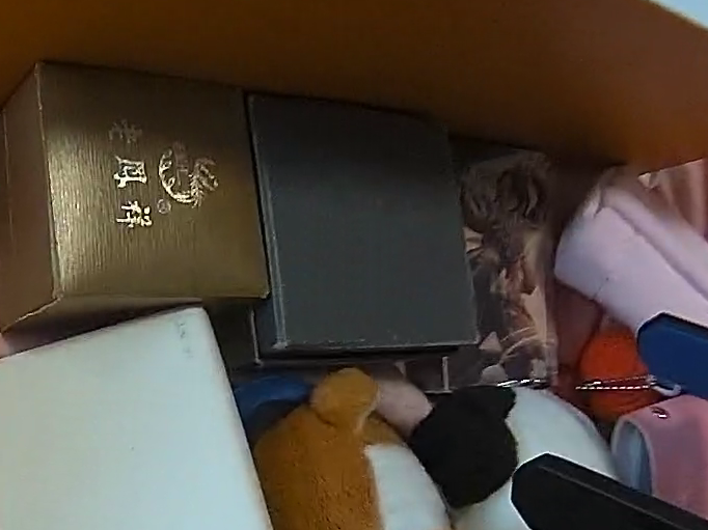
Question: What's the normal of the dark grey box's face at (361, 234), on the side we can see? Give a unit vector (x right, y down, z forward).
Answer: (0.60, -0.21, -0.77)

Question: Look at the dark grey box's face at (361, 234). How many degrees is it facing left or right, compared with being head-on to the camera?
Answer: 39° right

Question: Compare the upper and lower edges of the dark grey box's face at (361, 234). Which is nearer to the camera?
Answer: lower

